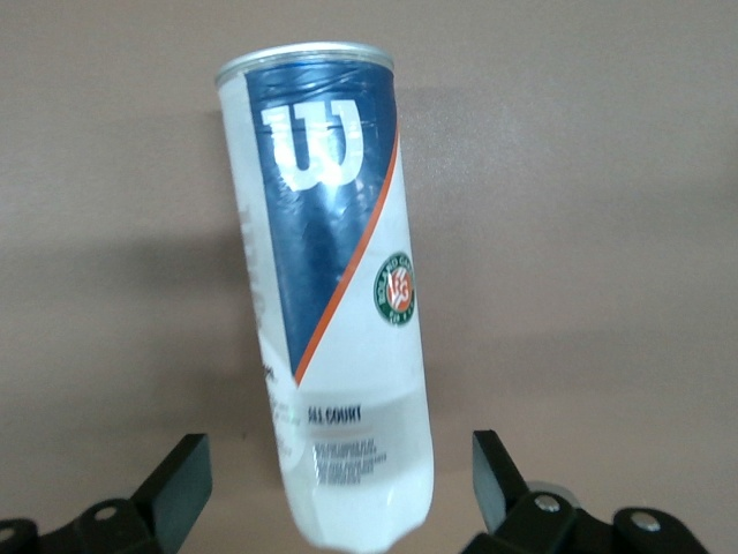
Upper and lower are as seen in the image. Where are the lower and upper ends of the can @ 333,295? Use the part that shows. 370,553 and 299,44
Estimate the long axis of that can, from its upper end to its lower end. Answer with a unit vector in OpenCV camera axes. [0.12, 0.98, 0.18]
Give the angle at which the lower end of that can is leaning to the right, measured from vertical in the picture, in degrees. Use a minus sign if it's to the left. 8
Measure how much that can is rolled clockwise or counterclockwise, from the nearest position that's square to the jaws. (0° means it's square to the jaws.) 6° CCW
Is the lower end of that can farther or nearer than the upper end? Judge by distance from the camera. Farther
